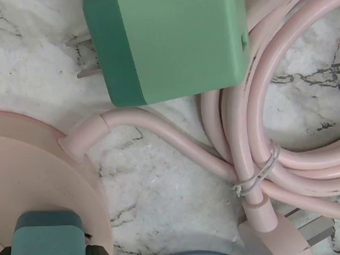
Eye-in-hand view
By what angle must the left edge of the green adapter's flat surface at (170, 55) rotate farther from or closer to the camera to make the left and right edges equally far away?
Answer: turn it 10 degrees closer to the camera
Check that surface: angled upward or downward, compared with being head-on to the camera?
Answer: down
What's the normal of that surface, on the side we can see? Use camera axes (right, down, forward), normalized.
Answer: (-0.18, 0.43, -0.89)
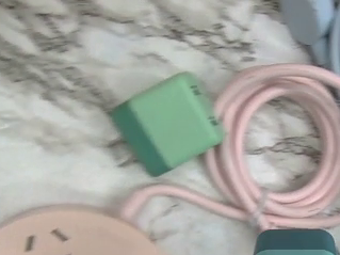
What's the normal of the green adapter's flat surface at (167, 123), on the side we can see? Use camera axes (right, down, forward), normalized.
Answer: (-0.21, 0.12, -0.97)
